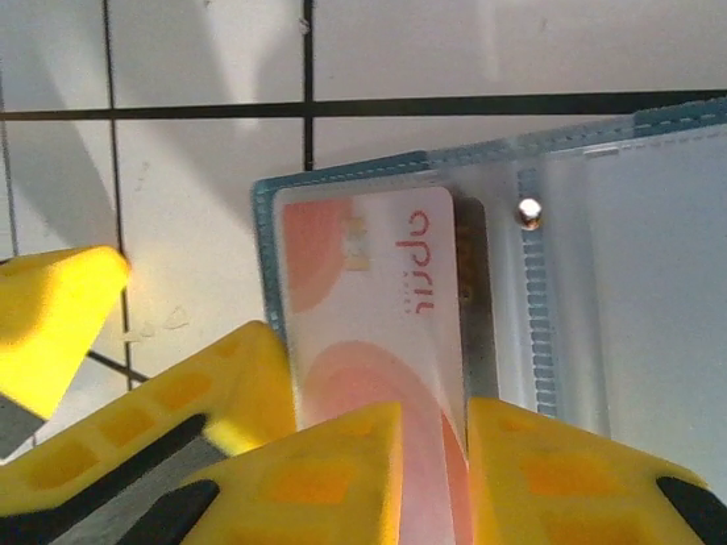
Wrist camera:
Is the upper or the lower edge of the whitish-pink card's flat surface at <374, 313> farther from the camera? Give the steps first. Normal (right, down, forward): (-0.64, 0.17, -0.75)
Result: the lower edge
